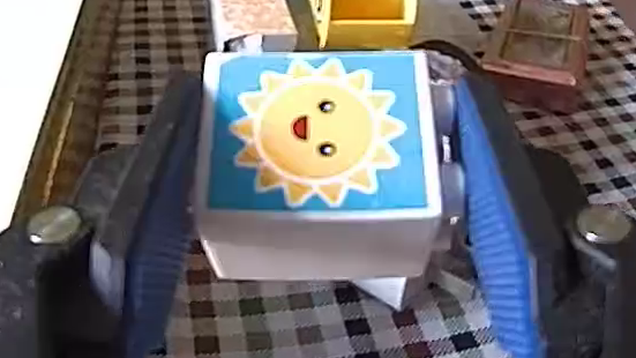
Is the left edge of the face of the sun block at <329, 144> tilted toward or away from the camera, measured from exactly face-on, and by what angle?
2° away.
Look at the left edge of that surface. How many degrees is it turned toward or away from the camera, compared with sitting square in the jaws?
2° away.
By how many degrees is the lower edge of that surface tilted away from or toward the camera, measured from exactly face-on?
22° toward.
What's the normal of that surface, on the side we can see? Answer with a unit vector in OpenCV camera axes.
x=-0.04, y=-0.34, z=-0.94
